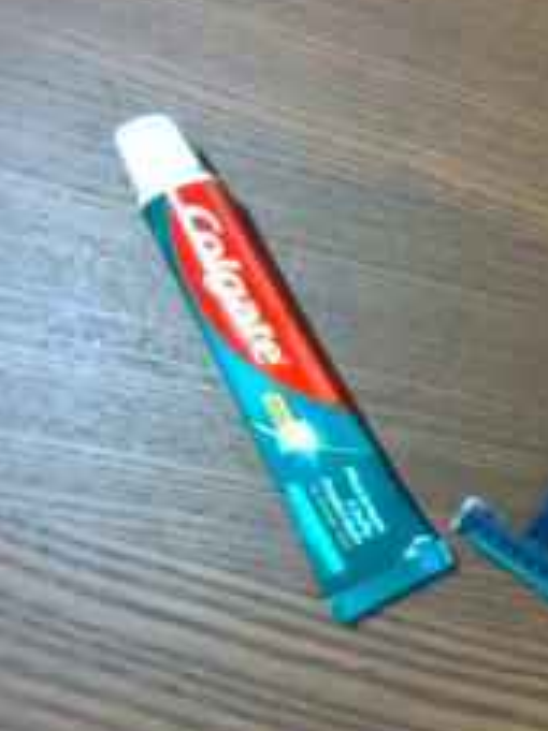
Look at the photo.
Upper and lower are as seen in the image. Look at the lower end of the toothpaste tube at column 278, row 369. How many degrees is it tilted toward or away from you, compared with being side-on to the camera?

12° toward me.

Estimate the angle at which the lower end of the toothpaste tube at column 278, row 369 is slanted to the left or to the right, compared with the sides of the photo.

29° to the right.

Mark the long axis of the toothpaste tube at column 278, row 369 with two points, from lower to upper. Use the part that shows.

column 403, row 594 and column 138, row 118

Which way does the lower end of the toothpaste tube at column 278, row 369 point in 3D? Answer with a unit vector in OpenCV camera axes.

[0.44, 0.87, -0.21]

